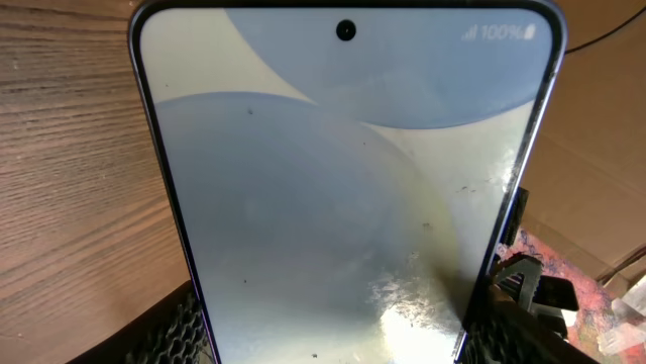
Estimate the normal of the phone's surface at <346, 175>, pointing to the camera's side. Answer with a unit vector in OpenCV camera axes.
x=-0.05, y=0.49, z=-0.87
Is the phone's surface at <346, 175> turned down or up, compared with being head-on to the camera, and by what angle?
down by 28 deg
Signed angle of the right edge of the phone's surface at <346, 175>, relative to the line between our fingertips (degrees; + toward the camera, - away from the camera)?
2
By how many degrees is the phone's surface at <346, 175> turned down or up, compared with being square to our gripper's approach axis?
down by 3 deg
